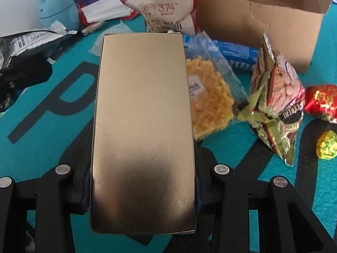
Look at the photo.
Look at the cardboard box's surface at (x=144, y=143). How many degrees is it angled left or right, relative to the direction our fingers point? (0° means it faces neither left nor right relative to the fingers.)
1° left

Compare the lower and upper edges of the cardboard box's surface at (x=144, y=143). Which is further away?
the upper edge

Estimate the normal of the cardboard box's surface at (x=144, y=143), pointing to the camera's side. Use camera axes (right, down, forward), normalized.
x=0.11, y=-0.22, z=-0.97

